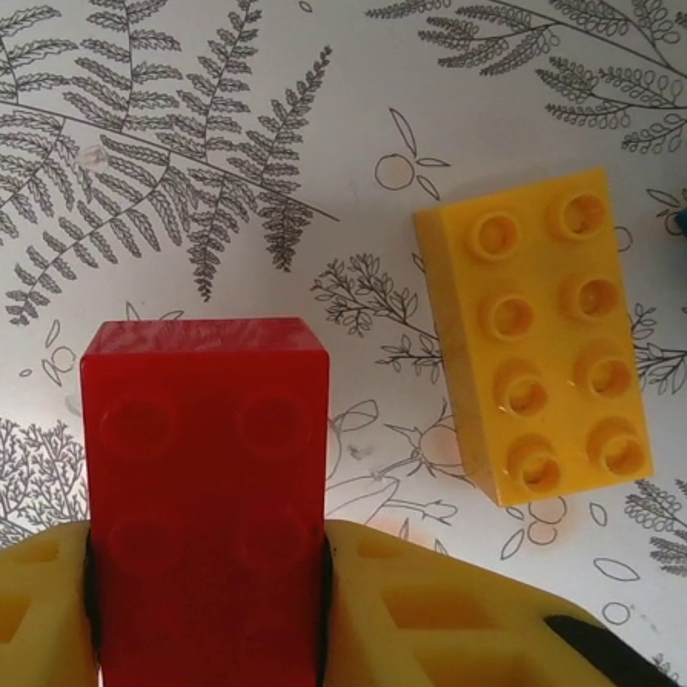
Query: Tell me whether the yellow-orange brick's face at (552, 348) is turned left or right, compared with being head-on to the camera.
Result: Right
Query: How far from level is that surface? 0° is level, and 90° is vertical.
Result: 2 deg
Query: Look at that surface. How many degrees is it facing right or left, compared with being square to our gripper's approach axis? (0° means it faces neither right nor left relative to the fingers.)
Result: 5 deg left
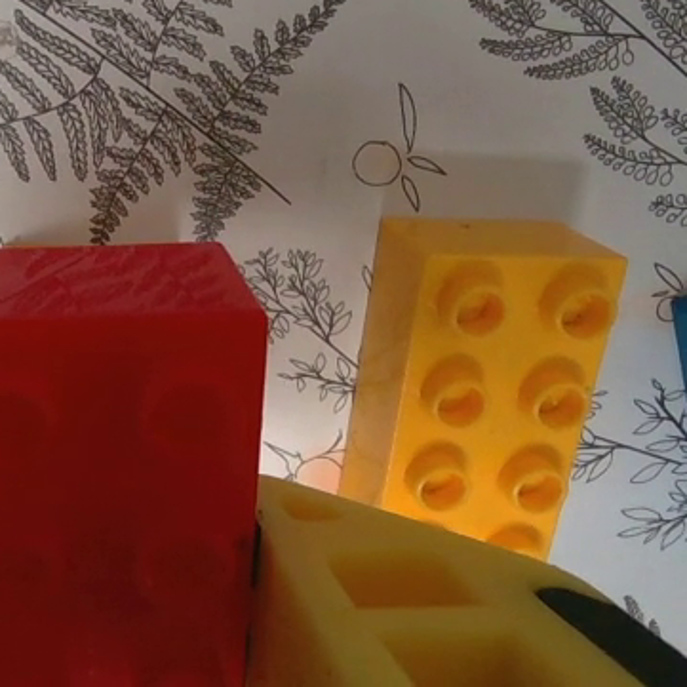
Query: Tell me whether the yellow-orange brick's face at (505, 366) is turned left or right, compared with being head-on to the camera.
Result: Right
